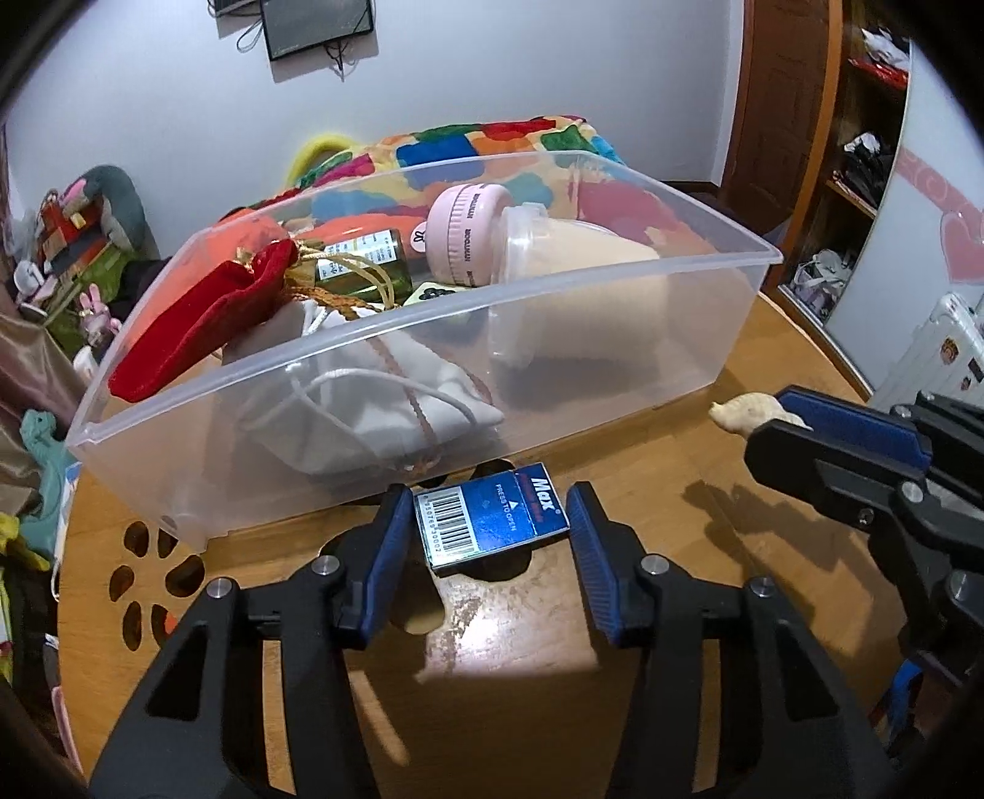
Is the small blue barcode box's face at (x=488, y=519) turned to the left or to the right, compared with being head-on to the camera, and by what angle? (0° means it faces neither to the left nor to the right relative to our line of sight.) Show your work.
Normal (right, down, forward): [0.01, -0.64, -0.77]
Result: 0°
